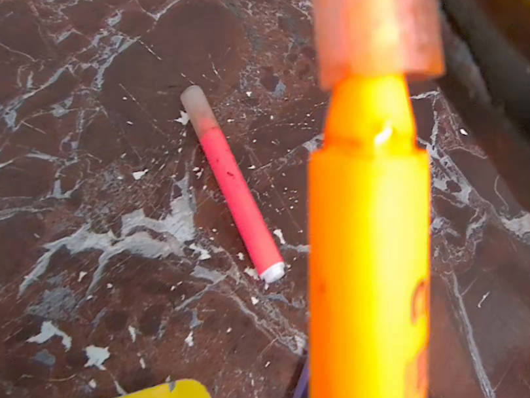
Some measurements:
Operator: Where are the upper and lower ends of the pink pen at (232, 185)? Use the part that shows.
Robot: (188, 87) and (276, 280)
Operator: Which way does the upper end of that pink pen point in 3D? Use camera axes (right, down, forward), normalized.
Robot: (-0.42, -0.83, 0.36)
